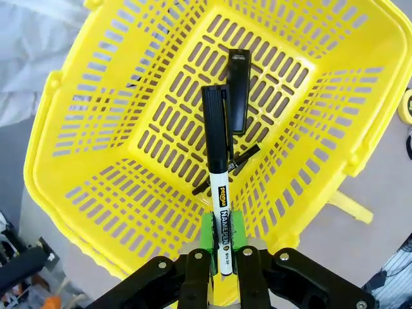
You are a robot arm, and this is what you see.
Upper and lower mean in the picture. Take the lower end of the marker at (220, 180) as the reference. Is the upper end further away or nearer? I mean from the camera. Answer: nearer
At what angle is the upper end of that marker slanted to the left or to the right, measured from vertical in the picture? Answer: left by 3 deg
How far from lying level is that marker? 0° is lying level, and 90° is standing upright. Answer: 4 deg
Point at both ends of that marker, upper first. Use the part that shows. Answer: (215, 85) and (224, 275)
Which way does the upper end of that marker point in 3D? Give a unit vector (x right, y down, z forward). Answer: [-0.07, -0.96, -0.28]
